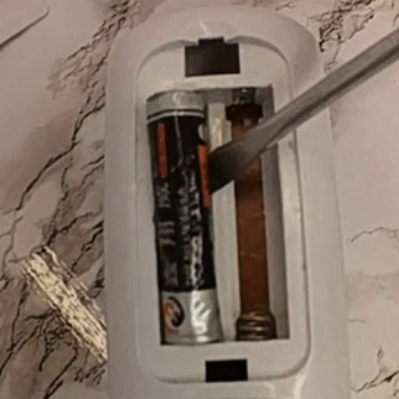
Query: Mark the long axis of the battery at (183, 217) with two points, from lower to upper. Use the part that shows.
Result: (193, 344) and (175, 91)
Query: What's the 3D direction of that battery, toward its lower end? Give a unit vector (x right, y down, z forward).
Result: [0.07, 0.97, -0.22]
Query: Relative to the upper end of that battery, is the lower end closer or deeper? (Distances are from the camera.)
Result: Closer.
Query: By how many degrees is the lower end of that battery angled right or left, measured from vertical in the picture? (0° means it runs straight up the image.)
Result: Right by 4°.
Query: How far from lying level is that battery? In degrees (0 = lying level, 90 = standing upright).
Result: 13°.
